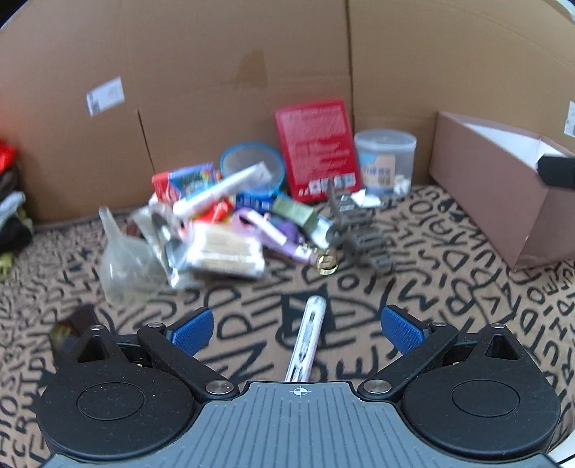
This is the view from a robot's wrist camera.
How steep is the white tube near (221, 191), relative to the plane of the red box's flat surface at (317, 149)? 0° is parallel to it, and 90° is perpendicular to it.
2°
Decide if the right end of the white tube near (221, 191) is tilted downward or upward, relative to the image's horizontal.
Up
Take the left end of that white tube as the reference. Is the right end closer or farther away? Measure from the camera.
Closer
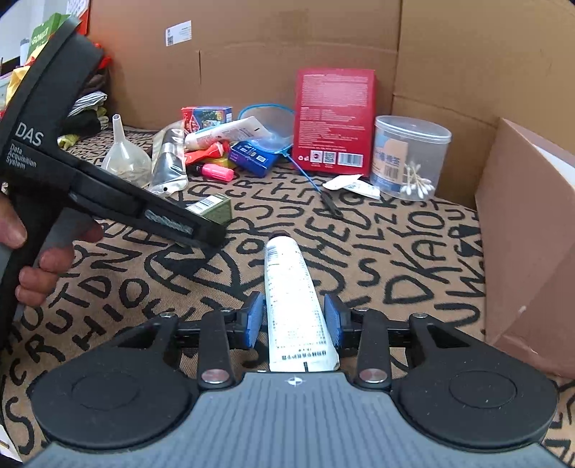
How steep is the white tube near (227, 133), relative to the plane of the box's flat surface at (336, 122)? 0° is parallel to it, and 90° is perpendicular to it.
0°
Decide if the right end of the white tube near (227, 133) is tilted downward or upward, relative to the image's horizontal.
Up
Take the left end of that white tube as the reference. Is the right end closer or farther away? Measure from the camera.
Closer
